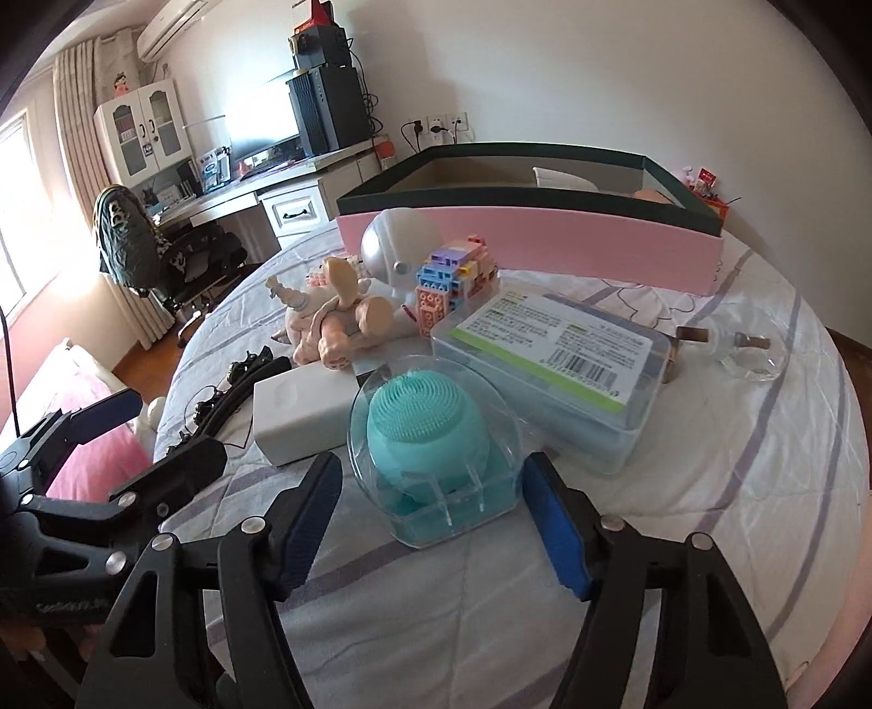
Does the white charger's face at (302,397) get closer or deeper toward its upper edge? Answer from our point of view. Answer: Deeper.
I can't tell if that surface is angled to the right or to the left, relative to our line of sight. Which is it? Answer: Left.
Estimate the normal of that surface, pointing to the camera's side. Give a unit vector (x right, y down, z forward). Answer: (-0.11, -0.74, -0.66)
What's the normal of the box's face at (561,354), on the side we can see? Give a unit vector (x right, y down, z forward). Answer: (-0.14, -0.72, -0.68)
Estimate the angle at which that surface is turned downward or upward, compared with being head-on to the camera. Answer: Up by 47°.
